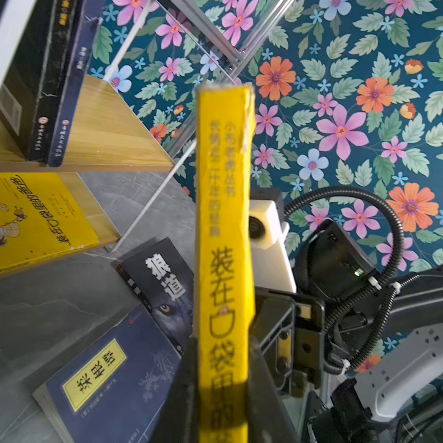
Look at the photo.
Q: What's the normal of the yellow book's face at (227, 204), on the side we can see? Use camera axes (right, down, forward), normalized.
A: x=-0.01, y=0.08, z=-1.00
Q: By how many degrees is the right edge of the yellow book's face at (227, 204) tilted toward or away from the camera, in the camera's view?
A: 1° away
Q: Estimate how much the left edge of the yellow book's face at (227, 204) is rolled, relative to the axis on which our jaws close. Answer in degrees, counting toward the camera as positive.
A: 0
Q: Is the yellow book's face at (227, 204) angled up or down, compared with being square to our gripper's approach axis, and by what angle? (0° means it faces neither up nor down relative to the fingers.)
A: 28° up
